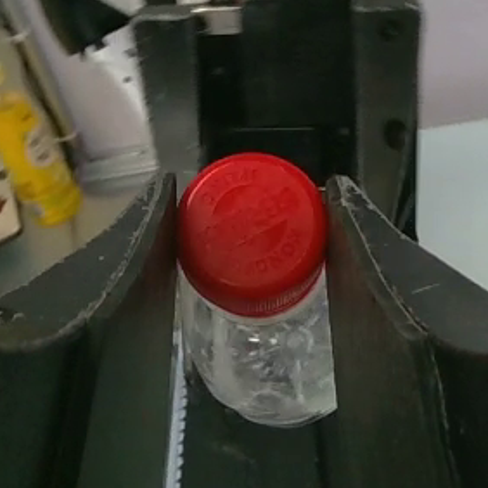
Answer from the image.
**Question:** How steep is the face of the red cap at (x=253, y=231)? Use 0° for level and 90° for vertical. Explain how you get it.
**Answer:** Normal (right, down, forward): [-0.05, -0.13, -0.99]
Up: [-0.22, -0.64, -0.74]
Result: 34 degrees.

